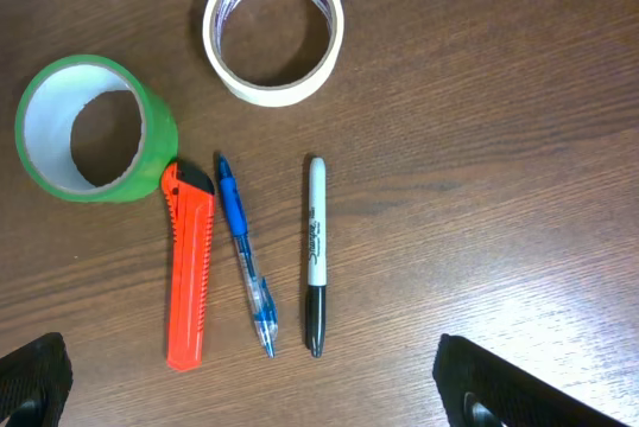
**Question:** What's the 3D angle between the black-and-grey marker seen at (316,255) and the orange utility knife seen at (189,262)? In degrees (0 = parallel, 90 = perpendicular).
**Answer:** 4°.

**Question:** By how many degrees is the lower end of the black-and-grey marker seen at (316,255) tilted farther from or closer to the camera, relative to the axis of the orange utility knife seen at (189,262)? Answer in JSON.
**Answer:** {"direction": "closer", "degrees": 3}

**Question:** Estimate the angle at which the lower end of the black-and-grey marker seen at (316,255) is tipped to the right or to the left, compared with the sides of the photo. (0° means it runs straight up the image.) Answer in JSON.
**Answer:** {"direction": "left", "degrees": 1}

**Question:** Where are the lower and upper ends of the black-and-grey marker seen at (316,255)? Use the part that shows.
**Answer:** (314,357) and (318,158)

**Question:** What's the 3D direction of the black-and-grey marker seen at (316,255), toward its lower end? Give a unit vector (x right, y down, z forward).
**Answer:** [-0.02, 1.00, 0.03]

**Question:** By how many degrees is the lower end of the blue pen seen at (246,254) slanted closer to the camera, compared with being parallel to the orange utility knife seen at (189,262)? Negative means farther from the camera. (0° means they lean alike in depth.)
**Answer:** 3

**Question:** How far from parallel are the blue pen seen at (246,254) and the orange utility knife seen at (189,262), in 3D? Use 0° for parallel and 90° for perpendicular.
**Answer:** 19°.

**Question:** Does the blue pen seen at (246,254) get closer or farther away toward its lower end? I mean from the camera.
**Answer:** Farther away.

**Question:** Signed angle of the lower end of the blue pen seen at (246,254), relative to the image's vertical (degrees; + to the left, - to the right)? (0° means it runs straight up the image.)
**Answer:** -16

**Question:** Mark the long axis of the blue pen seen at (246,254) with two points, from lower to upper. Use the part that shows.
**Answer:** (276,356) and (219,156)

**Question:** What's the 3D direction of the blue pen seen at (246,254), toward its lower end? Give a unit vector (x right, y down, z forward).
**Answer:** [0.26, 0.96, 0.09]

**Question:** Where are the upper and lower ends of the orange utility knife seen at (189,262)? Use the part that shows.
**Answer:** (192,161) and (186,370)

